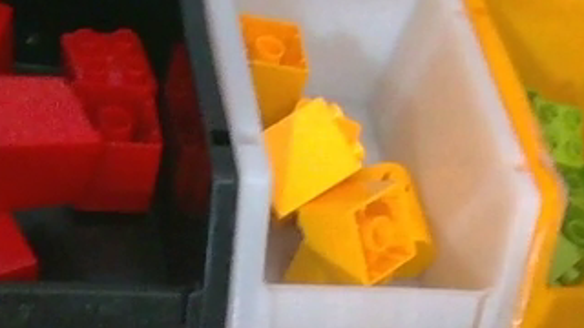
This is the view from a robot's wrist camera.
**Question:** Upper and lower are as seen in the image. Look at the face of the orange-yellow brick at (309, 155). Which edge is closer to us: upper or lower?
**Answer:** lower

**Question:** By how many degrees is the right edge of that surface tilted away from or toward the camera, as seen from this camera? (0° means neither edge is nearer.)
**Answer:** 8° away

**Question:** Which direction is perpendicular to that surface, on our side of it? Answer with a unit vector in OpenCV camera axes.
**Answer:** (0.11, -0.28, -0.95)

